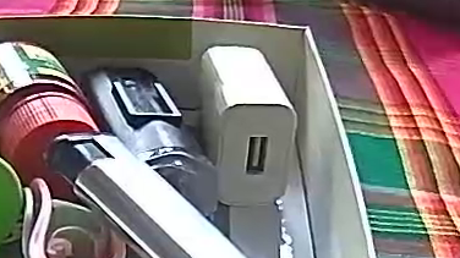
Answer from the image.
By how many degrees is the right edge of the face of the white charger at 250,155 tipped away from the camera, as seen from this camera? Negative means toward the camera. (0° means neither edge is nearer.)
12

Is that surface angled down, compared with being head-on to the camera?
Yes.

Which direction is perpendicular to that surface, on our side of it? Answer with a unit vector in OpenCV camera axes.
x=0.16, y=0.47, z=-0.87

